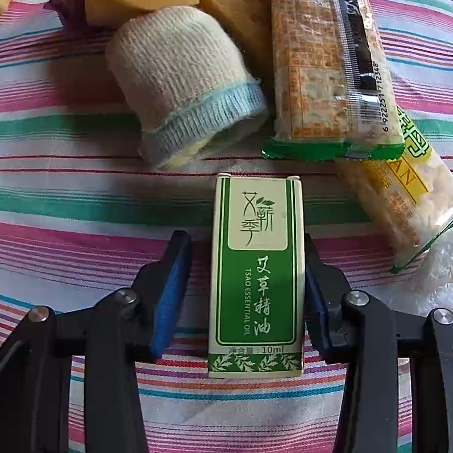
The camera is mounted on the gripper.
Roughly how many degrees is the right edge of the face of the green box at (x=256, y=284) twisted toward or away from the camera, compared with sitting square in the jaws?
0 degrees
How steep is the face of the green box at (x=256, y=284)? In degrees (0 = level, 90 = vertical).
4 degrees
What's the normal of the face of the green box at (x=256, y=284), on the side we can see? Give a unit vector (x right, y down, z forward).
x=-0.04, y=-0.22, z=-0.97
